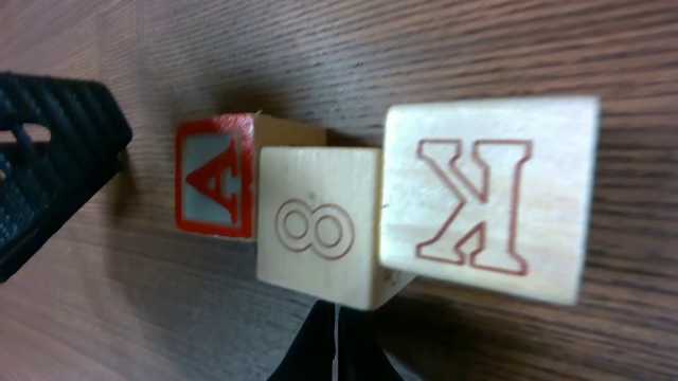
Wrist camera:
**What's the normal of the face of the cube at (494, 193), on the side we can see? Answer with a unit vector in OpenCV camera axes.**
x=-0.50, y=0.04, z=-0.86

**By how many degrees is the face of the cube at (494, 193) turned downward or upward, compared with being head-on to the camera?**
3° downward

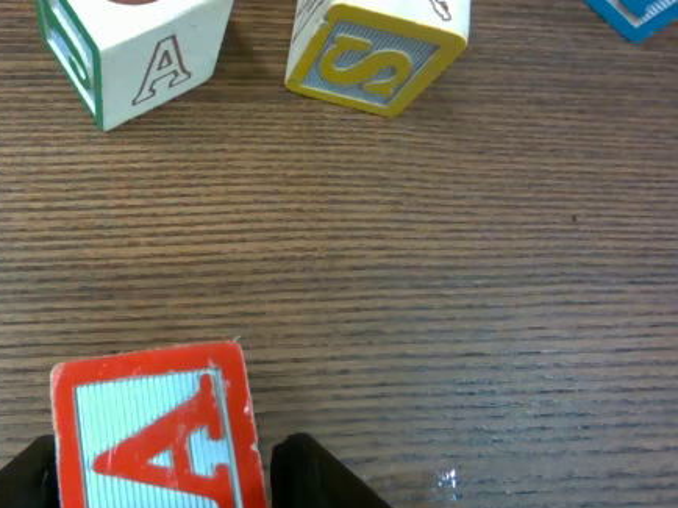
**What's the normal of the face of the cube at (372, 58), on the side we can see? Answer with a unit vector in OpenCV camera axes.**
x=-0.11, y=0.93, z=-0.35

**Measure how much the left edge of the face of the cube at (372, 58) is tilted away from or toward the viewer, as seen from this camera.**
4° away from the viewer

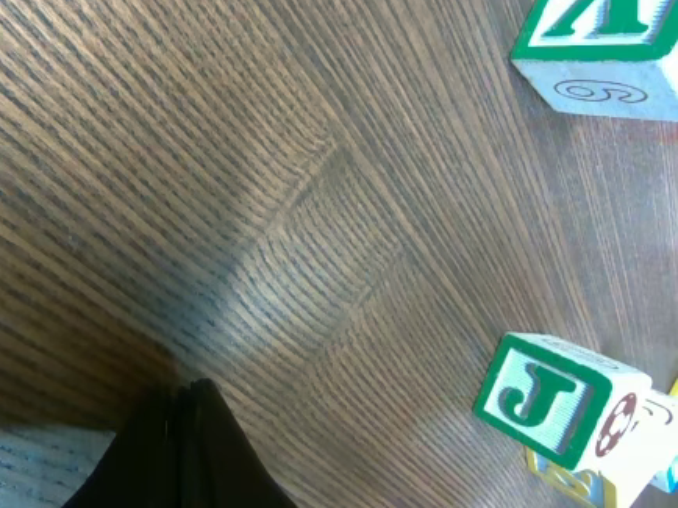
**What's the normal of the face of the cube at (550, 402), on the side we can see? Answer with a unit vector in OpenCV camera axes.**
x=-0.62, y=-0.12, z=-0.77

